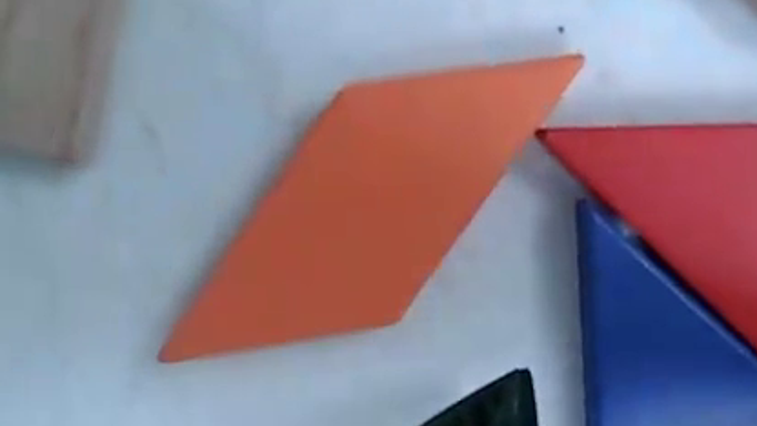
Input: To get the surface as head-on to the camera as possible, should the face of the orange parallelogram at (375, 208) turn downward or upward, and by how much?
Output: turn it up by 2°
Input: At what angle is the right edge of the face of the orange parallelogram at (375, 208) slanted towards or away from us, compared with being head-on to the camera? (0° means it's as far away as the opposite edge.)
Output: towards by 6°
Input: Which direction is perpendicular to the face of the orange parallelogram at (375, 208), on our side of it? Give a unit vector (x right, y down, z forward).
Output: (-0.11, 0.03, -0.99)
